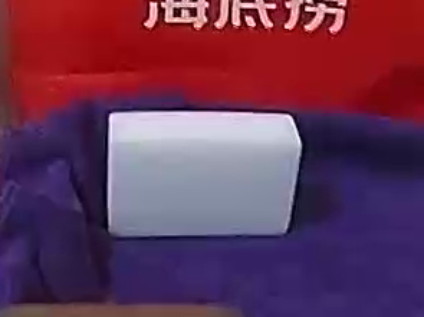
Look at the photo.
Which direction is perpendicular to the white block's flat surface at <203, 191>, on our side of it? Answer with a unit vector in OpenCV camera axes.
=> x=0.11, y=0.44, z=-0.89
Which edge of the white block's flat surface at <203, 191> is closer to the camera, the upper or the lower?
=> upper
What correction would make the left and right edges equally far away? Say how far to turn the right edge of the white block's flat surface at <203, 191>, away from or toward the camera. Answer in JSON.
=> {"turn": "toward", "degrees": 7}
